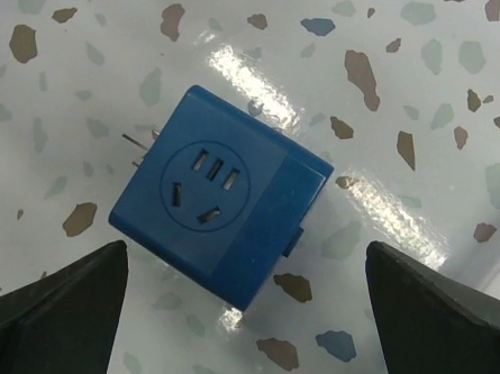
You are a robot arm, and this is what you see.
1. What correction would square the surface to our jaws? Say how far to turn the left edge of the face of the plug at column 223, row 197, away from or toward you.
Turn it toward me by 6 degrees
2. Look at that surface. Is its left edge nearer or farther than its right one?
Farther
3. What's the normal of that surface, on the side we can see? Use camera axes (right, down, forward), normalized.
(-0.10, -0.12, -0.99)
